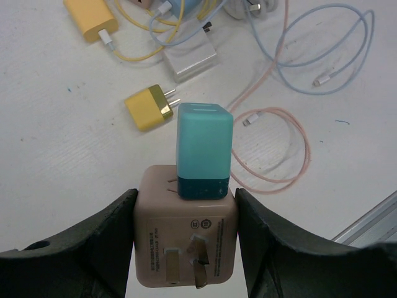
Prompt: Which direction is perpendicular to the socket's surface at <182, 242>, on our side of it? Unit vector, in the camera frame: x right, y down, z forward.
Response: x=0.10, y=0.26, z=-0.96

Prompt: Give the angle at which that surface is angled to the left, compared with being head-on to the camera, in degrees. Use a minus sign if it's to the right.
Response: -3

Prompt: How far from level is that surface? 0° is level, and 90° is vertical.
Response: 17°

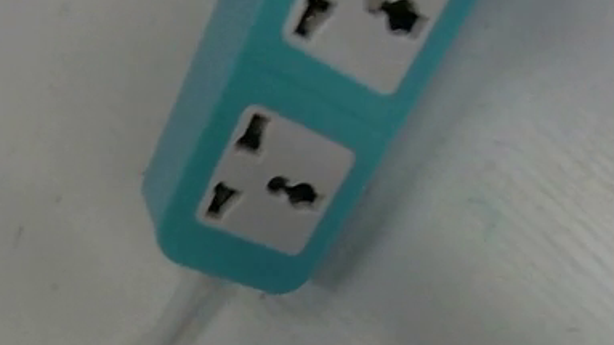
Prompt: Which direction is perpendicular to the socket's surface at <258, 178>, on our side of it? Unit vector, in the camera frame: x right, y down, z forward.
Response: x=0.34, y=0.43, z=-0.84

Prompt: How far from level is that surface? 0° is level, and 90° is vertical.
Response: 47°

